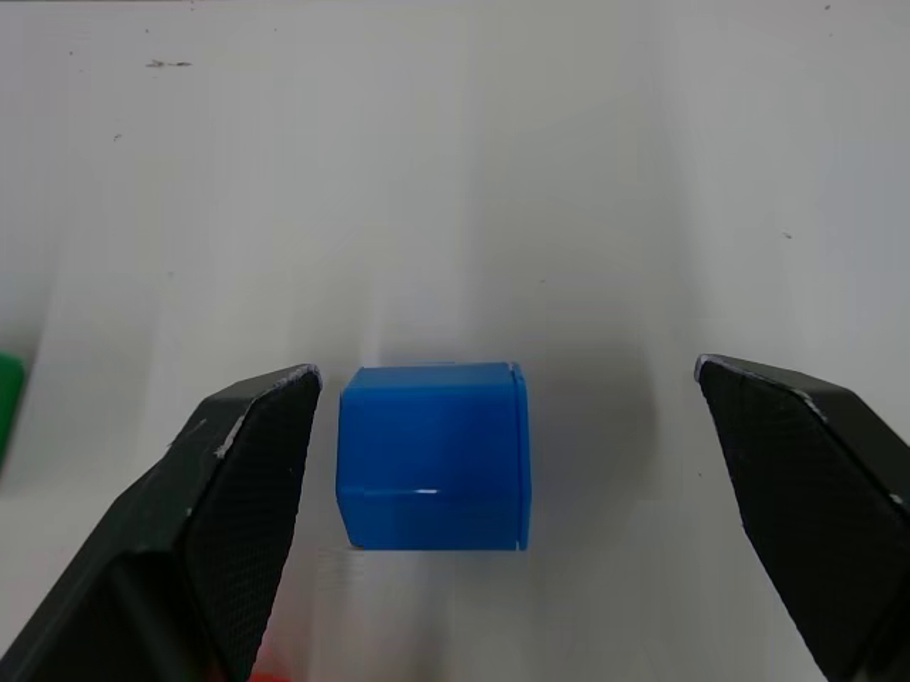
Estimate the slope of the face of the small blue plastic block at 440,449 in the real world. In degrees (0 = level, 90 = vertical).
2 degrees
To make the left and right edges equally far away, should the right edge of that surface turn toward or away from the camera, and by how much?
Turn it 3 degrees away from the camera
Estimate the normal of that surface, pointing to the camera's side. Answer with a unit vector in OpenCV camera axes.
[-0.03, -0.31, -0.95]
